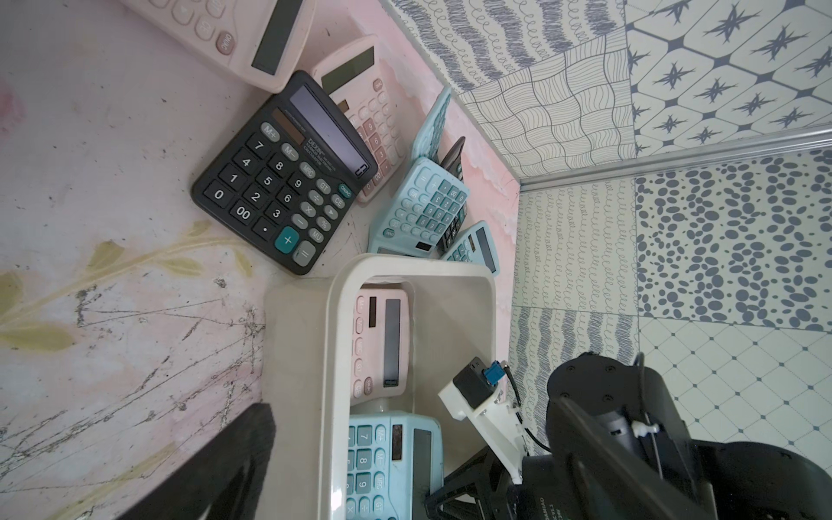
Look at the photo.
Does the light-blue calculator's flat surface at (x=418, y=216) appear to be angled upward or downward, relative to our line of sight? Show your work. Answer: Normal (right, down, forward): x=0.56, y=0.61, z=-0.56
Result: down
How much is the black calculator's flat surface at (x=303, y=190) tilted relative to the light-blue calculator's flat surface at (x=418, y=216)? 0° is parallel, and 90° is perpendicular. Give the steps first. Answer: Normal (right, down, forward): x=0.74, y=0.11, z=-0.66
Other normal: x=0.56, y=0.61, z=-0.56
Result: 32 degrees
